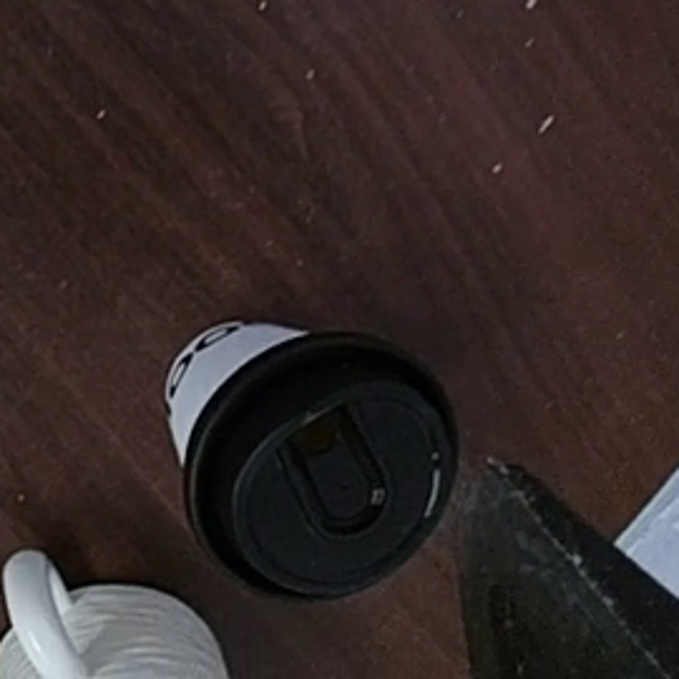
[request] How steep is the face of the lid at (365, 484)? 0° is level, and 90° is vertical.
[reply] 3°
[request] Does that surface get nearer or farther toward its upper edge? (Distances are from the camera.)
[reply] nearer
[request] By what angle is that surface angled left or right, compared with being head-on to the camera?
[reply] right by 23°
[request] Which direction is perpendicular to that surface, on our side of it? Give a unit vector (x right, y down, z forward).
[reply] (0.35, 0.16, -0.92)
